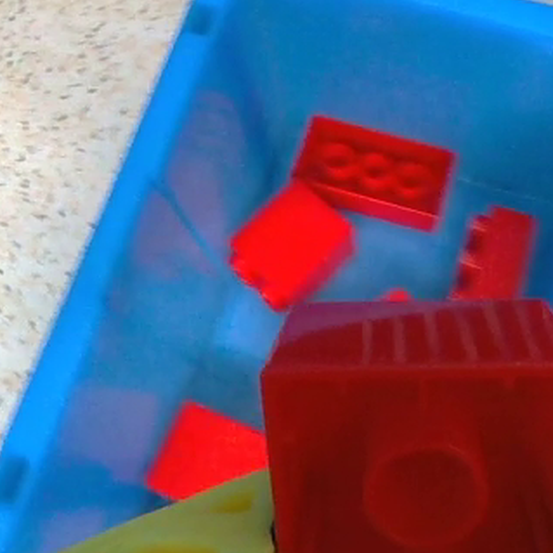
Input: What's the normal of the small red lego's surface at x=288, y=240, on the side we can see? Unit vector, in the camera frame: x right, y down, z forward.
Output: x=-0.10, y=-0.24, z=-0.97
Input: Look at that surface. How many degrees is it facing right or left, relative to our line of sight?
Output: left by 5 degrees
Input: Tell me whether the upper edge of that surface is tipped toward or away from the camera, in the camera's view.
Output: away from the camera
